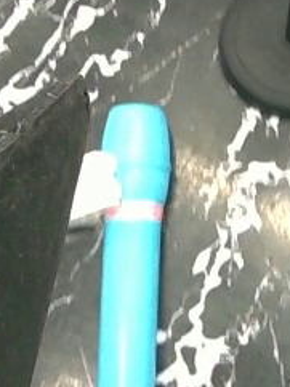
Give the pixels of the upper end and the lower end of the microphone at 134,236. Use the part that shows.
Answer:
144,104 and 123,386
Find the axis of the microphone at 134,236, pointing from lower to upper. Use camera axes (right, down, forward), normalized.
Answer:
[0.06, -1.00, 0.03]
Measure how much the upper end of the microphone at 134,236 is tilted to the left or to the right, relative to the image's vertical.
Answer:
4 deg right
